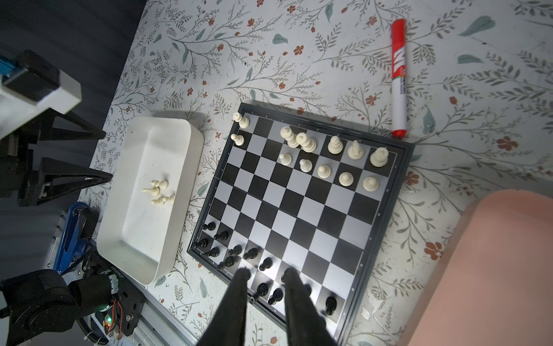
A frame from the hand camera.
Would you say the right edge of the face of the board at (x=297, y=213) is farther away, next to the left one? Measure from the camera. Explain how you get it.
Normal (right, down, forward): [-0.37, -0.16, -0.92]
Result: No
